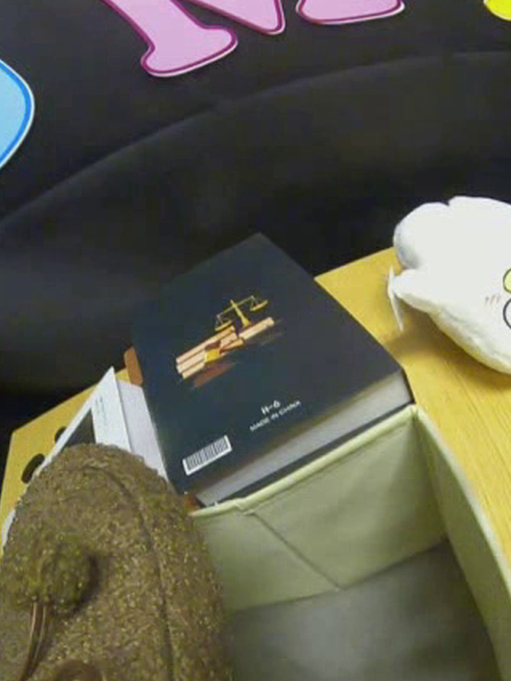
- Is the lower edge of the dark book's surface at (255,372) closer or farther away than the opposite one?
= closer
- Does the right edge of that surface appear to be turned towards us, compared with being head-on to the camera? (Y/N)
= Y
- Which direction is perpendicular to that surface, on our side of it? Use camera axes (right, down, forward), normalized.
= x=-0.47, y=-0.65, z=-0.60
